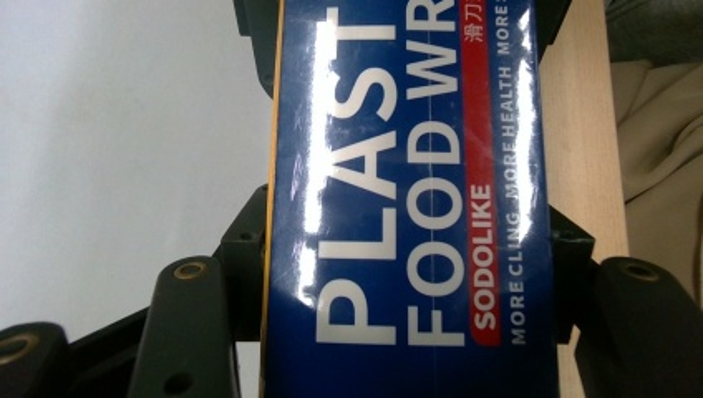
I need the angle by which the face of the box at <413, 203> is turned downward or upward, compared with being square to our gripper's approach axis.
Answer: 24° upward
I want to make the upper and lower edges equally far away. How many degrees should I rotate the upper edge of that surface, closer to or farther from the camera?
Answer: Turn it 6° closer to the camera
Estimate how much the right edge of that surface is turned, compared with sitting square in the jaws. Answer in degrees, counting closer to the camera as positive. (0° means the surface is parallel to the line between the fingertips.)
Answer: 5
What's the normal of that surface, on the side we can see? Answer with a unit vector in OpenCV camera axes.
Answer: (-0.09, -0.12, -0.99)
